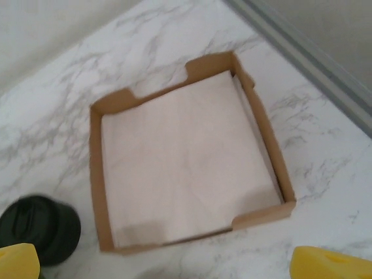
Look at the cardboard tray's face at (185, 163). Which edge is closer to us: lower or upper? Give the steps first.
Normal (right, down, forward): [-0.21, -0.42, -0.88]
Result: The lower edge.
